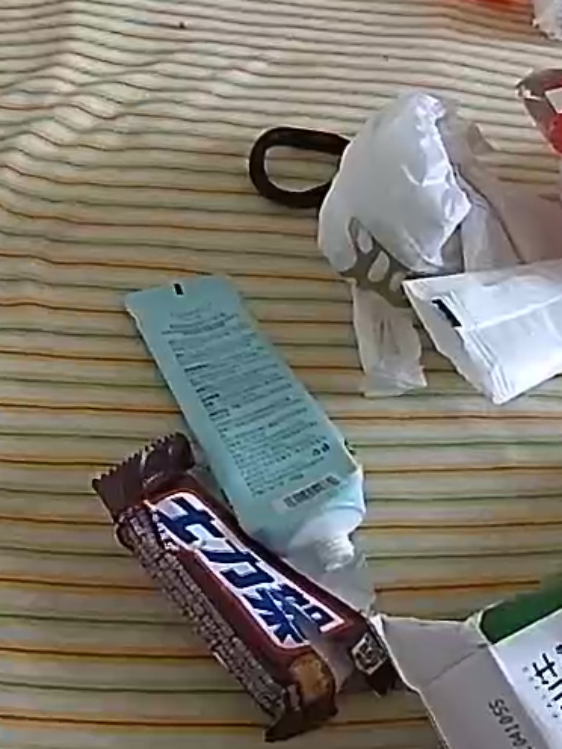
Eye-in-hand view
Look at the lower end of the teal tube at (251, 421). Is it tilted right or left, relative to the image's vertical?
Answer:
right
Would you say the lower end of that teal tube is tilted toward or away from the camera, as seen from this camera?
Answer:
toward the camera
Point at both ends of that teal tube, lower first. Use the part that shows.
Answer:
(338, 569) and (167, 271)
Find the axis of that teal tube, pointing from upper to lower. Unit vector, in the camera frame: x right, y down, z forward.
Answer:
[0.43, 0.69, -0.59]
